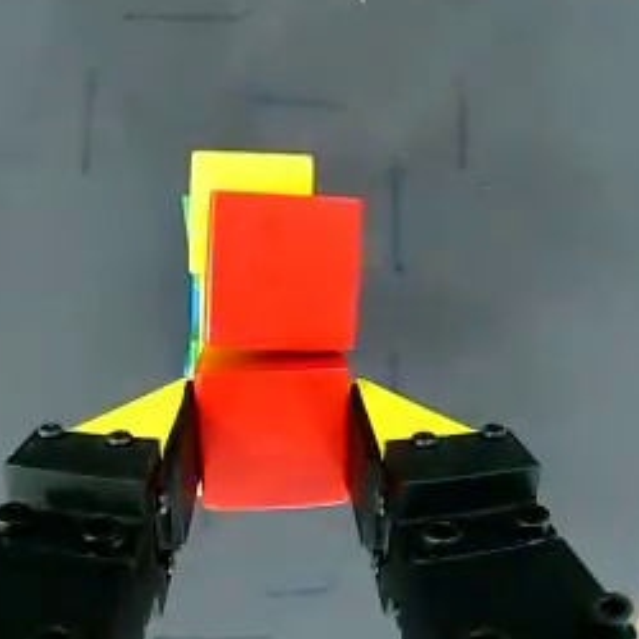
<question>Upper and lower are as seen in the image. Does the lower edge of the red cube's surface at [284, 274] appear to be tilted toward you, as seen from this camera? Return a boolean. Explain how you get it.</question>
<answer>Normal (right, down, forward): x=0.16, y=0.22, z=-0.96
Result: false</answer>
